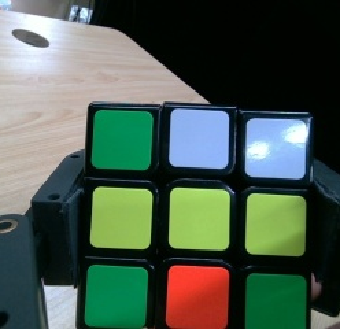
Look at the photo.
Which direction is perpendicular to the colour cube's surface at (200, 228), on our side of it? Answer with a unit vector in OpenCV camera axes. x=-0.02, y=-0.10, z=-0.99
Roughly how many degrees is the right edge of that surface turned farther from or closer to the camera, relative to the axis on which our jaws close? 4 deg closer
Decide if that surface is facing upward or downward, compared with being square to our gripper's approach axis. up
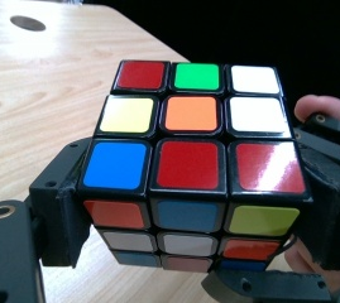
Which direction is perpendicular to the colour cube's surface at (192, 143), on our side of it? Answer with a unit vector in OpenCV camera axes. x=-0.06, y=-0.60, z=-0.80
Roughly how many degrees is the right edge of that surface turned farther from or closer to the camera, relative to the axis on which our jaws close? 6 deg closer
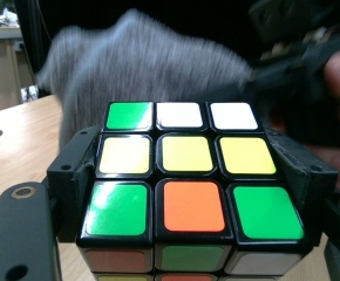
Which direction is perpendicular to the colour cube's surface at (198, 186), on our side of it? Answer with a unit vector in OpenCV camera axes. x=0.02, y=-0.69, z=-0.72
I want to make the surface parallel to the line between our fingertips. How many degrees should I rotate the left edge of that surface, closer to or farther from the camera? turn it 2 deg closer to the camera
